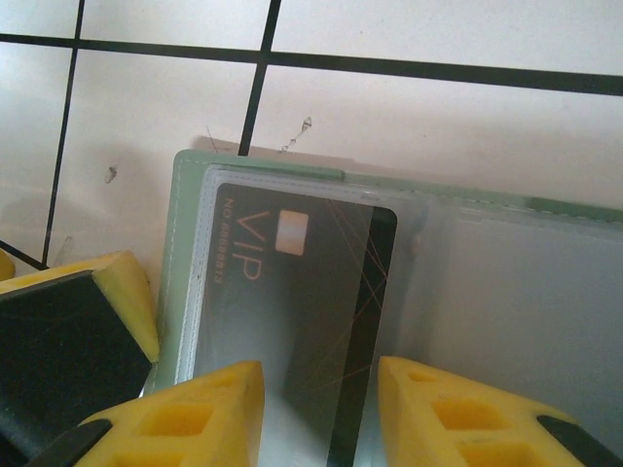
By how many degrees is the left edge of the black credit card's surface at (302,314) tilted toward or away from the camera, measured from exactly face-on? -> away from the camera by 29°
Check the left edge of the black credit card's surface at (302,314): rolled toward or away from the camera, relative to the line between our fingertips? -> away from the camera
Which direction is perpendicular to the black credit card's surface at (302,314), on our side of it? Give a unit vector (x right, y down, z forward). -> x=-0.45, y=0.00, z=-0.89
